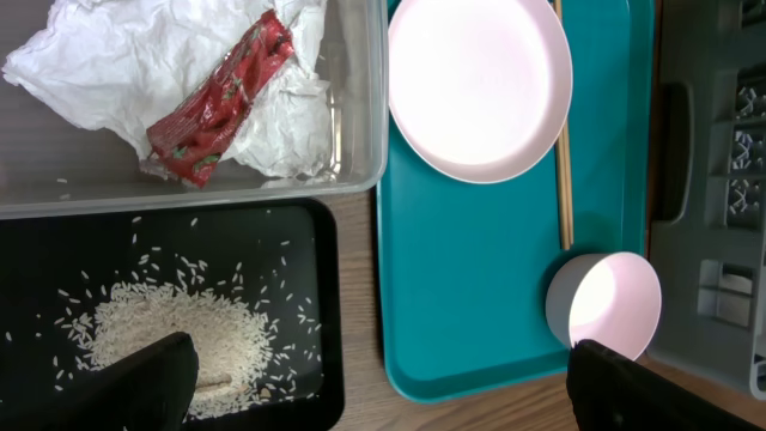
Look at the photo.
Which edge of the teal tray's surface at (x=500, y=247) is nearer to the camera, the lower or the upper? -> Upper.
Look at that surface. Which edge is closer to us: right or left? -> Left.
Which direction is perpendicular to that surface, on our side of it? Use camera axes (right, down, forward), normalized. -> x=0.31, y=0.09, z=-0.95
